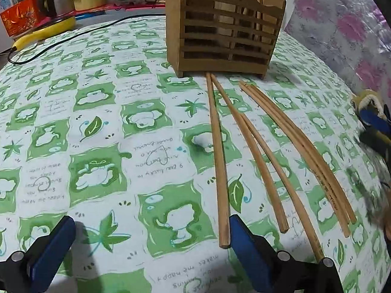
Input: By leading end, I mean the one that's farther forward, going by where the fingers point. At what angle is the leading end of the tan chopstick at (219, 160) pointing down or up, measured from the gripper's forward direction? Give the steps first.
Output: Ends: upper (205, 72); lower (222, 248)
Axis, lower to upper (right, down, forward): [-0.02, -0.78, 0.62]
Fingers: [-0.24, -0.16, 0.96]
Result: Up by 43 deg.
